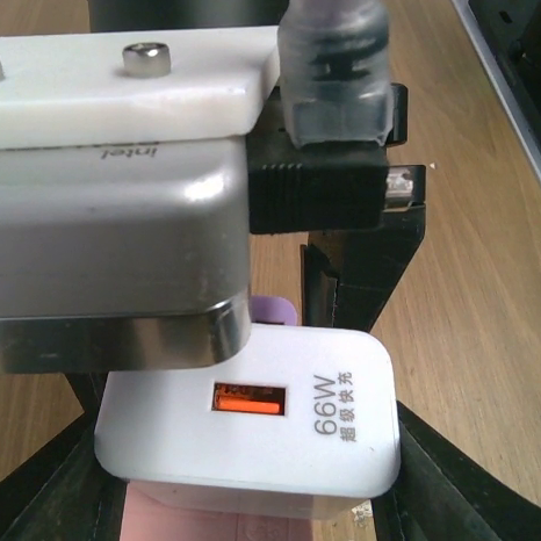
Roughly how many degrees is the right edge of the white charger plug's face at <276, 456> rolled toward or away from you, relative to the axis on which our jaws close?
Toward by 2 degrees.

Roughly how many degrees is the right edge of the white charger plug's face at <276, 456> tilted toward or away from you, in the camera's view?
Away by 1 degree.

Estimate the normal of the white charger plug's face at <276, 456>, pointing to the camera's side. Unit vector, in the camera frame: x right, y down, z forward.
x=0.00, y=-0.47, z=-0.88

